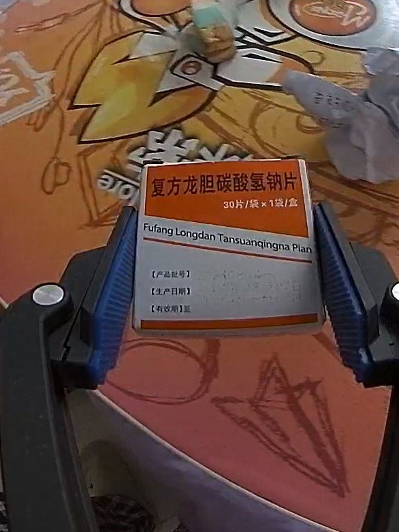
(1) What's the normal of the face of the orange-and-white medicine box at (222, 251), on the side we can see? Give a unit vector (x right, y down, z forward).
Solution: [-0.10, -0.23, -0.97]
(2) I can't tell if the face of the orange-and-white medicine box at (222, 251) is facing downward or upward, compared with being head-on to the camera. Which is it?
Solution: Upward.
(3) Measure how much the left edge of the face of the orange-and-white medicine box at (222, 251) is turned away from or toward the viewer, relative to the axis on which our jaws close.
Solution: Away from the viewer by 2 deg.
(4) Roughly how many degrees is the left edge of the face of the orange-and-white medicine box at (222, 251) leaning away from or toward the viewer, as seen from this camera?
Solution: Away from the viewer by 3 deg.
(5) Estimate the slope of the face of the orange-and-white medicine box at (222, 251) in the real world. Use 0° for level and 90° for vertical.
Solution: 8 deg.
